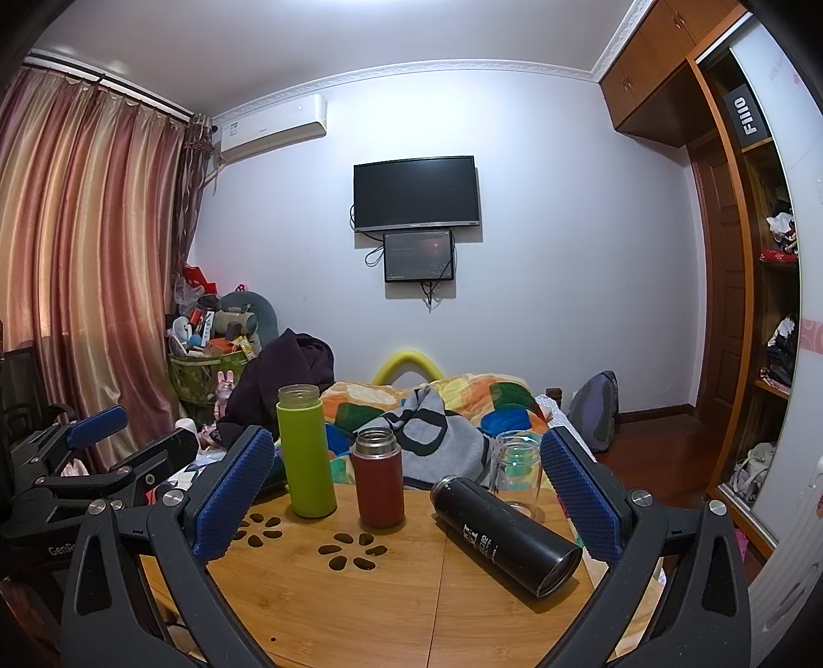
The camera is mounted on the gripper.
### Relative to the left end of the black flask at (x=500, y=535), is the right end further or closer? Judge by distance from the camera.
Closer.

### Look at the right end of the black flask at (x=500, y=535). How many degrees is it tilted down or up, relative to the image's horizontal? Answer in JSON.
{"direction": "down", "degrees": 36}

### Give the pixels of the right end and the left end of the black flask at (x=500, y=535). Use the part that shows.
(x=567, y=581) and (x=435, y=485)

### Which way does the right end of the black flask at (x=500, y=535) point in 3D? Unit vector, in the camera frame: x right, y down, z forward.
[0.45, 0.04, -0.89]

